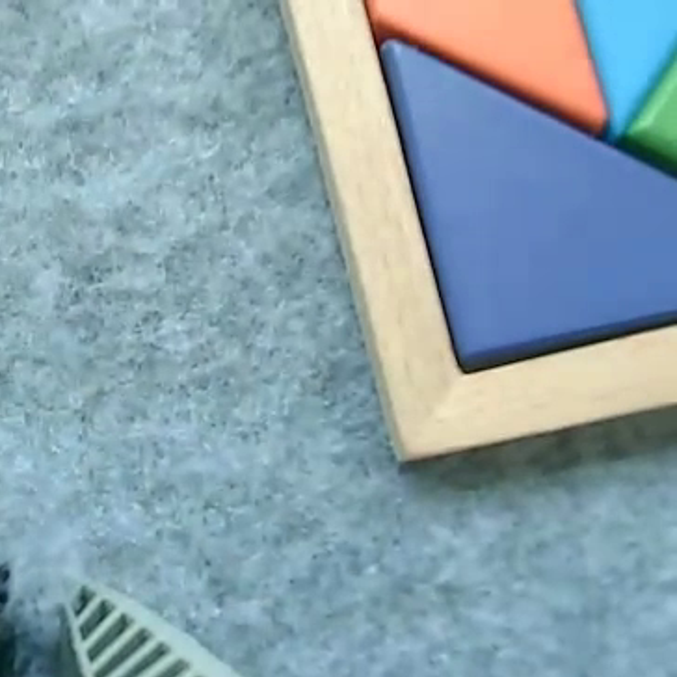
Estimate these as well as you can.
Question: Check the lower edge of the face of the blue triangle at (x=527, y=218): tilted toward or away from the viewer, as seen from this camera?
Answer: toward the viewer

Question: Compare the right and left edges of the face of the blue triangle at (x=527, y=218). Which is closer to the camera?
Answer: the left edge

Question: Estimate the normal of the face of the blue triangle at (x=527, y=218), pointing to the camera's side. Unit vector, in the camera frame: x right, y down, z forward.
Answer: [0.08, -0.13, -0.99]

